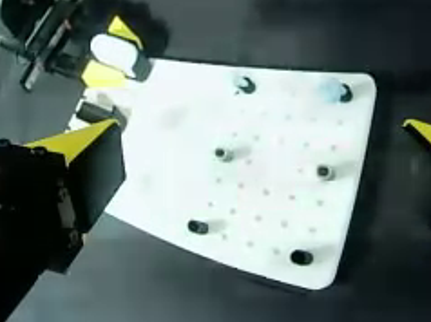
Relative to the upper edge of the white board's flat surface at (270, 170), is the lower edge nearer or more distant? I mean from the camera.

nearer

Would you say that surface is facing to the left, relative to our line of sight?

yes

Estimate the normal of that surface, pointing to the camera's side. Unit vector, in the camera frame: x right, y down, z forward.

[-0.48, -0.30, -0.82]

